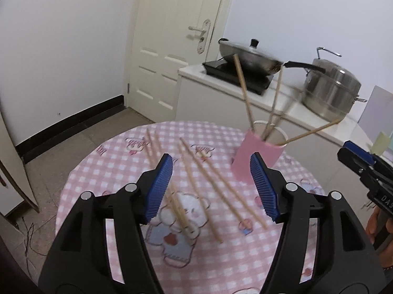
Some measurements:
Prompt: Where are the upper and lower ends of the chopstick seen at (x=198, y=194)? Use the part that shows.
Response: (x=178, y=144) and (x=220, y=243)

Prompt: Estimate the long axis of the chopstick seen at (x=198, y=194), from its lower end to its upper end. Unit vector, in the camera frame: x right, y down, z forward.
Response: x=-0.31, y=-0.68, z=0.67

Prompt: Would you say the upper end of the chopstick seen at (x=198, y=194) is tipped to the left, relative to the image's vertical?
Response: Yes.

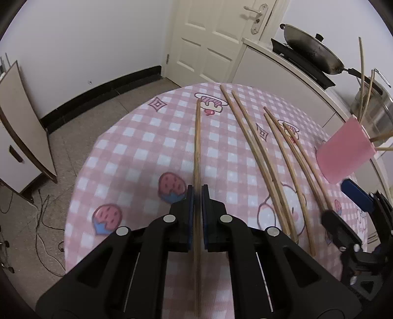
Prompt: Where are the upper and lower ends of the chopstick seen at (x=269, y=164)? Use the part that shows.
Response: (x=231, y=90) and (x=295, y=242)

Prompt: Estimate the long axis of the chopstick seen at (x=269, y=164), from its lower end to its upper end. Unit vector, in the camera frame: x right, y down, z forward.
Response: x=-0.19, y=-0.86, z=0.48

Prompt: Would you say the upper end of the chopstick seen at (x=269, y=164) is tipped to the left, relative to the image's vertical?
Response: Yes.

